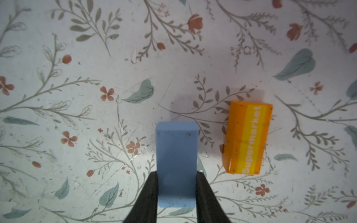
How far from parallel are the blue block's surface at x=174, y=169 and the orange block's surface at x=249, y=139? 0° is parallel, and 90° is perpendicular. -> 3°
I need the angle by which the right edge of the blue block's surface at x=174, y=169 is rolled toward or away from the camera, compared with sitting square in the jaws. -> 0°
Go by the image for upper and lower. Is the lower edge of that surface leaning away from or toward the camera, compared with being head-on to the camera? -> away
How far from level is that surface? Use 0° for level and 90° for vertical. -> 3°
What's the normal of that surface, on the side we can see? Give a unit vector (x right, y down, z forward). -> (0.01, 0.18, -0.98)
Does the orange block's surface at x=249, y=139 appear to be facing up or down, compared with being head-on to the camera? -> down
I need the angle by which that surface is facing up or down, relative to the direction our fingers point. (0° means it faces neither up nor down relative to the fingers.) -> up by 14°
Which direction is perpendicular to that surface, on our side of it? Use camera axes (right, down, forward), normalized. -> (-0.02, 0.23, -0.97)
